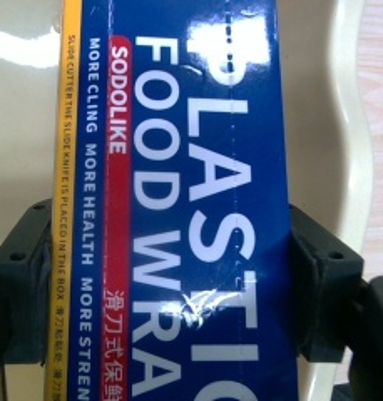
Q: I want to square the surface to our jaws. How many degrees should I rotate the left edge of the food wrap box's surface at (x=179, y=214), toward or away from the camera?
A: turn it away from the camera by 2 degrees
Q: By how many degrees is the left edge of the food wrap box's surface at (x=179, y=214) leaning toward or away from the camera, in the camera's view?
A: toward by 11 degrees
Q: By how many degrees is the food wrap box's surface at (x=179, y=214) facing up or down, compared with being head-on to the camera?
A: up by 5 degrees
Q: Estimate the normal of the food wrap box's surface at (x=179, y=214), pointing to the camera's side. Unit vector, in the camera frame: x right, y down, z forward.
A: x=0.22, y=-0.12, z=-0.97
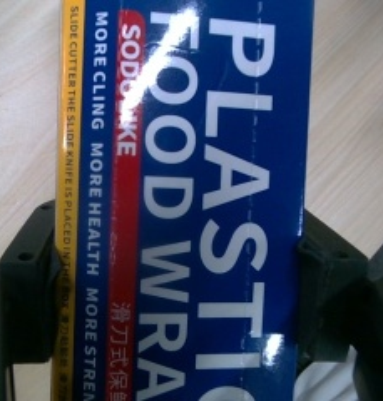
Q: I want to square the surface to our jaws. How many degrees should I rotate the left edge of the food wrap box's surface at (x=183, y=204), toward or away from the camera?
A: turn it away from the camera by 4 degrees
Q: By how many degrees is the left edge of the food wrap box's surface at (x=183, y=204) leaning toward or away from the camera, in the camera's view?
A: toward by 12 degrees
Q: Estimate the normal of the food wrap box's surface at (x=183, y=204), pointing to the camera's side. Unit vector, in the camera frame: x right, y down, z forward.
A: x=0.24, y=0.04, z=-0.97
